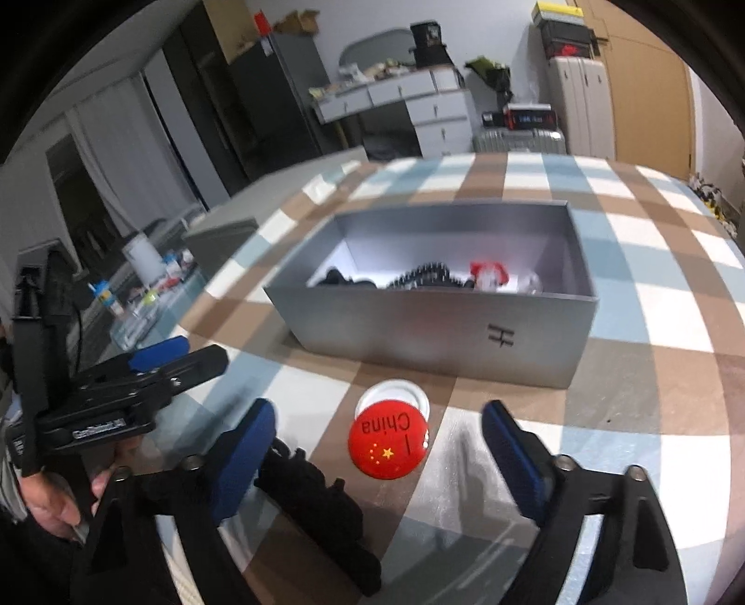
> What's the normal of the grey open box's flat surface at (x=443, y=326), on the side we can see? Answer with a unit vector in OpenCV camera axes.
(-0.39, 0.67, -0.63)
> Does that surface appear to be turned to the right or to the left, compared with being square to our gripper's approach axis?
Left.
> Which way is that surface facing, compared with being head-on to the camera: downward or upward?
Down.
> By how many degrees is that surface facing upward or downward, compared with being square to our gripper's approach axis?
35° down.
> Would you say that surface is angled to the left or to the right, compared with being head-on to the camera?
Left.
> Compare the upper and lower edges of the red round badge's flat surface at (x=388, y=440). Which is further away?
Upper.
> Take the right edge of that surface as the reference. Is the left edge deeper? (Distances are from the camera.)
Yes.
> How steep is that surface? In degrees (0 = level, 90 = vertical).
12°.
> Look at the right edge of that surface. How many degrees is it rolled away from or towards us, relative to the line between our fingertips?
17° towards.
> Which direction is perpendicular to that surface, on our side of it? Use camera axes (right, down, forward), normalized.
(-0.30, -0.58, -0.76)
